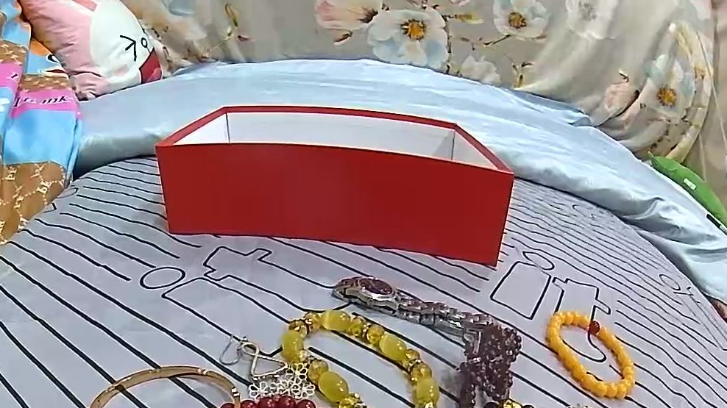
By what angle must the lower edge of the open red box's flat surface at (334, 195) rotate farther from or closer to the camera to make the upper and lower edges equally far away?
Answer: Turn it closer to the camera by 20 degrees
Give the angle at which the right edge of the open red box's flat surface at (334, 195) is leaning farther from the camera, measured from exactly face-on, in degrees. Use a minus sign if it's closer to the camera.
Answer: -3
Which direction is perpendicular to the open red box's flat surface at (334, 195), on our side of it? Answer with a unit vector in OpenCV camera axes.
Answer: (0.00, 0.36, -0.93)
